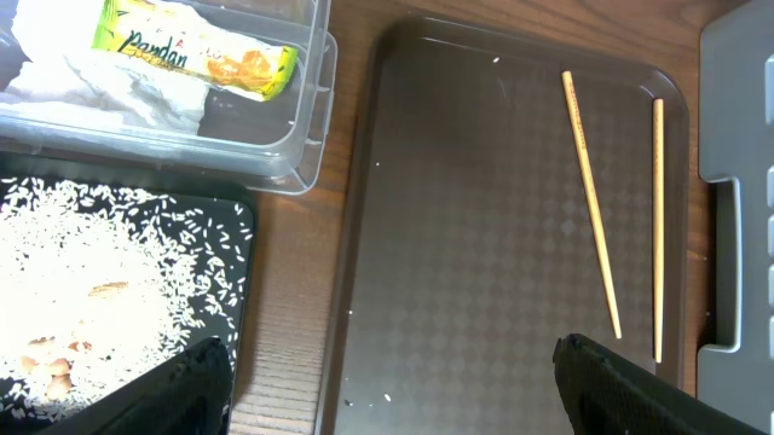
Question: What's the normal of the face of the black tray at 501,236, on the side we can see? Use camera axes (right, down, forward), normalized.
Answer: x=0.15, y=-0.12, z=-0.98

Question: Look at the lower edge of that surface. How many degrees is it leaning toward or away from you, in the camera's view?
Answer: toward me by 5 degrees

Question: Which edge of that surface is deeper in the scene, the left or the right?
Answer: the right edge

